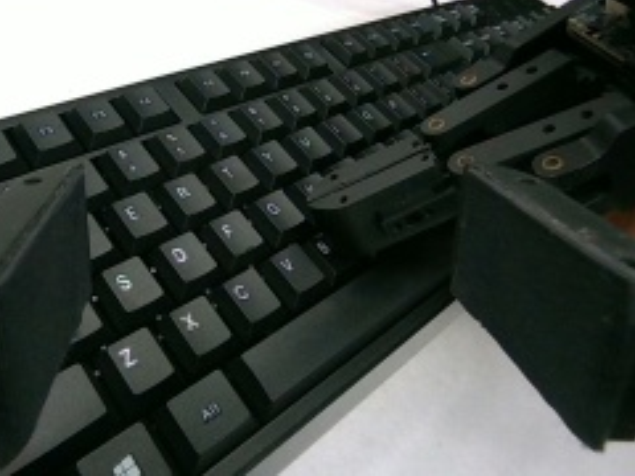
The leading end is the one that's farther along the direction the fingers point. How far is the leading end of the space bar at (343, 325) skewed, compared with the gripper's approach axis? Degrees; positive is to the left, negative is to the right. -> -51
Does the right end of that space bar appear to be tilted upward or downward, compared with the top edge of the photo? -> Upward
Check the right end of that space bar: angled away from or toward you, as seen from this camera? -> Away from me
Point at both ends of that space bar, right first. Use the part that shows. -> (445, 256) and (241, 392)
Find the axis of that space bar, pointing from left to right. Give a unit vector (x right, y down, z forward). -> [0.68, -0.36, 0.64]
